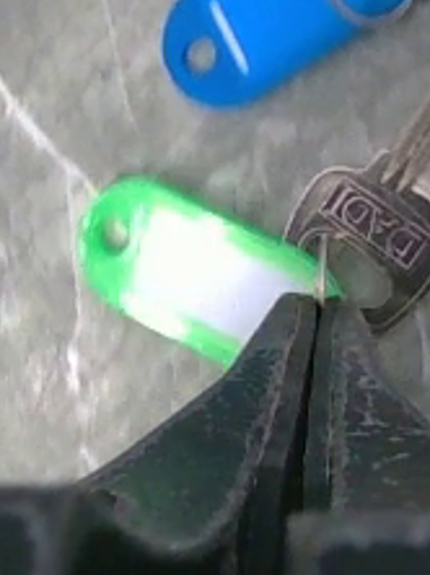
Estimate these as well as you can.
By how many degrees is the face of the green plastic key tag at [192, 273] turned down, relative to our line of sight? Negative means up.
5
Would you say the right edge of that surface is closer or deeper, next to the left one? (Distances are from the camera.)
closer
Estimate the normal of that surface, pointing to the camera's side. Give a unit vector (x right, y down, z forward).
x=-0.40, y=0.09, z=-0.91
